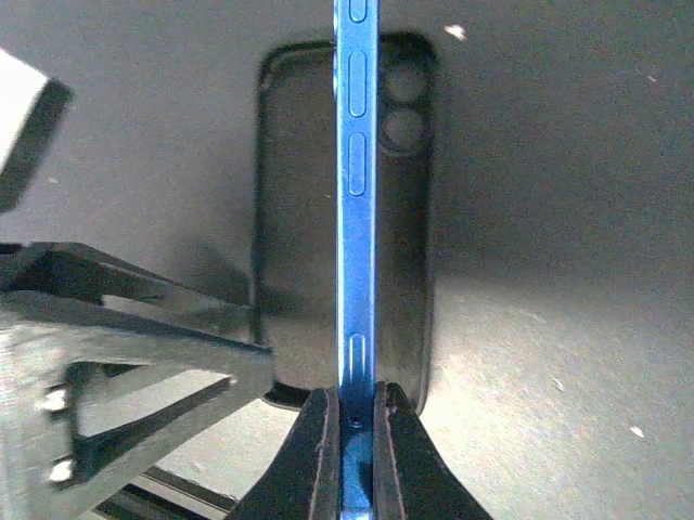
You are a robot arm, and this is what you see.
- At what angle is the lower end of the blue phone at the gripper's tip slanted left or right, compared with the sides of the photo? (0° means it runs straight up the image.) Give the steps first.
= Ends: lower (359,519); upper (355,0)
Result: 1 deg right
